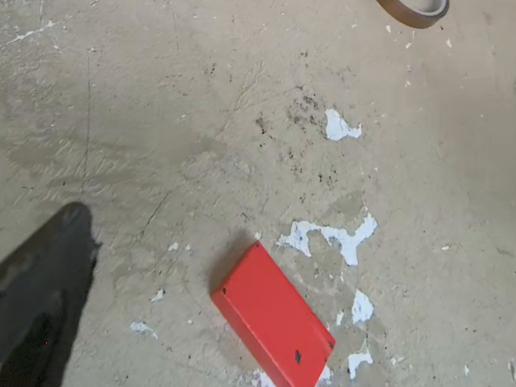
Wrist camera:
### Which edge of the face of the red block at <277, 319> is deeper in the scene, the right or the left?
Right

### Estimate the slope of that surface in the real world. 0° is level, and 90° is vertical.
1 degree

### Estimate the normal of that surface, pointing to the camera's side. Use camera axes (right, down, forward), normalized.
[0.39, -0.26, -0.89]

